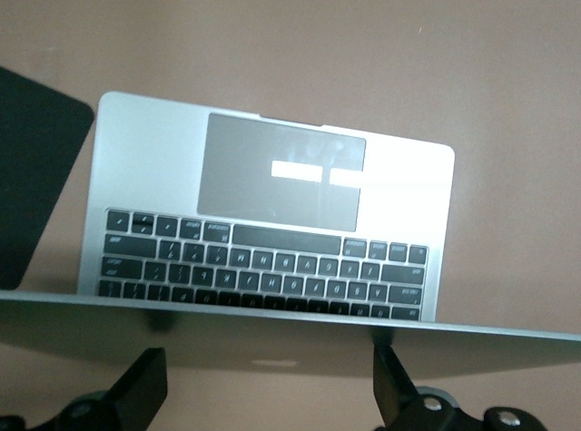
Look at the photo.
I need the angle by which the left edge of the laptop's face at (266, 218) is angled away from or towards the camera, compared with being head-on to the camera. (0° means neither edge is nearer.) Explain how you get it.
Normal (right, down, forward): x=0.13, y=-0.01, z=-0.99
Result: 4 deg towards the camera.
